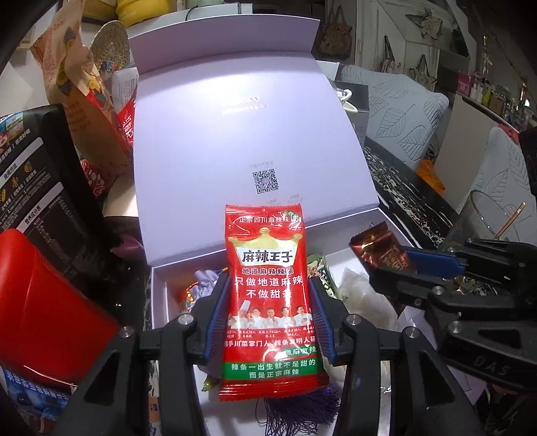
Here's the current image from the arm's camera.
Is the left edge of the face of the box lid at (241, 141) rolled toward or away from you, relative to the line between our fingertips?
toward
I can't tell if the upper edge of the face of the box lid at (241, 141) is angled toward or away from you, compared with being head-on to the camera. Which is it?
away
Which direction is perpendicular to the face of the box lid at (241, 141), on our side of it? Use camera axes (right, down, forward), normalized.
[0.17, -0.14, -0.97]
